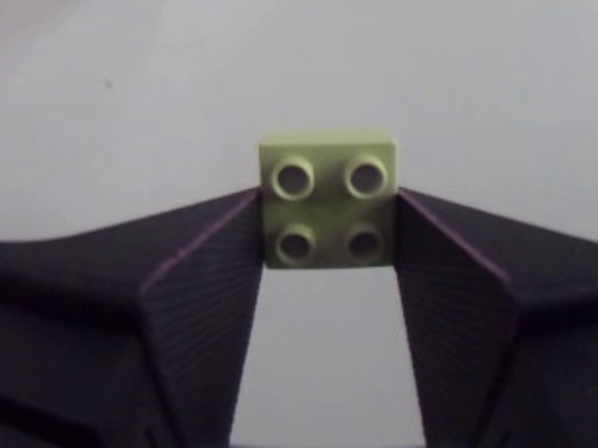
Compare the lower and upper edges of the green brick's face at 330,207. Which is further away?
The lower edge.
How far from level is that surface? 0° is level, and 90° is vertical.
14°.
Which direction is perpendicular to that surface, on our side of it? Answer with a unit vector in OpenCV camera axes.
(-0.03, 0.35, -0.94)
